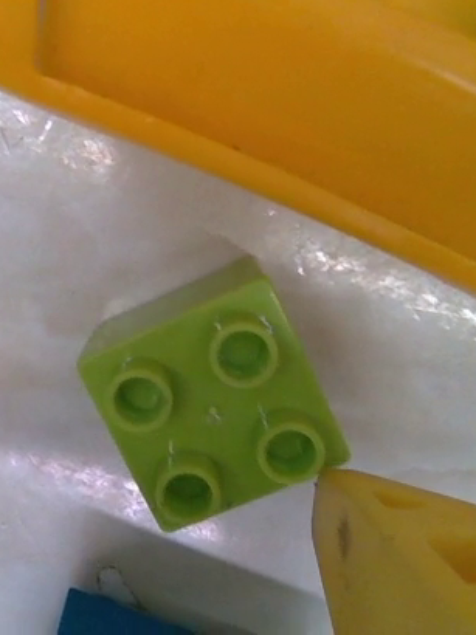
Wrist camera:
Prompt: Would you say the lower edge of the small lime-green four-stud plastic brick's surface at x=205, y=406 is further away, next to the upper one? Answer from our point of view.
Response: yes

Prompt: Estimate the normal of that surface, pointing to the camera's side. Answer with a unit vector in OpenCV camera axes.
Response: [0.07, 0.28, -0.96]

